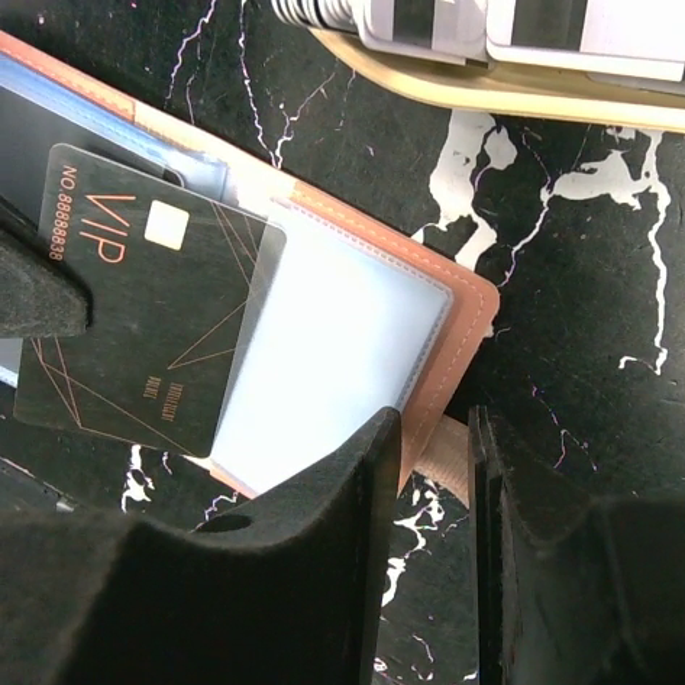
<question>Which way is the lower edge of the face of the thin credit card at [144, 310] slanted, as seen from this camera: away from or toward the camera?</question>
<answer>away</answer>
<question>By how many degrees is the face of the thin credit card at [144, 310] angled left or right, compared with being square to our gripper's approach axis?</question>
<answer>8 degrees right</answer>
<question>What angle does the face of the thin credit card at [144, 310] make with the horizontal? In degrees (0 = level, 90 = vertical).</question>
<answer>25 degrees</answer>
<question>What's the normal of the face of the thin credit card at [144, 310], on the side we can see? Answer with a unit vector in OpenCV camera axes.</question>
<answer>x=-0.03, y=0.52, z=-0.86</answer>
